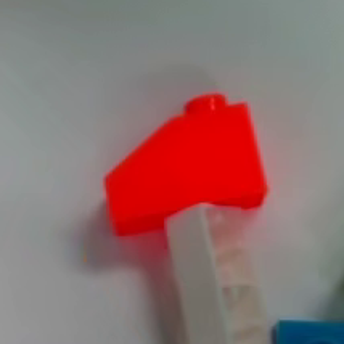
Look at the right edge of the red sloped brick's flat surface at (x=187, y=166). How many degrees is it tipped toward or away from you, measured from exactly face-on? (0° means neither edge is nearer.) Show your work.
Normal (right, down, forward): (-0.08, -0.20, -0.98)
Result: 4 degrees toward
